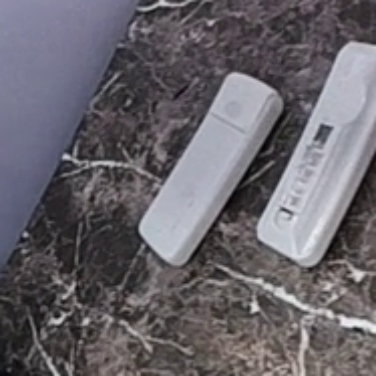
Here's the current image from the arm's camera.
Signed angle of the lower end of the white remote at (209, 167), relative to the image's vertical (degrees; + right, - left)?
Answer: -32
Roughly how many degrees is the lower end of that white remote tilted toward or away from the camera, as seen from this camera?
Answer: 1° away.
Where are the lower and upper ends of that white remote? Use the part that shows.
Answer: (153, 252) and (261, 81)
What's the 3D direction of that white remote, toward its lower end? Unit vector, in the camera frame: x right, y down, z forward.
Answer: (-0.56, 0.83, 0.06)
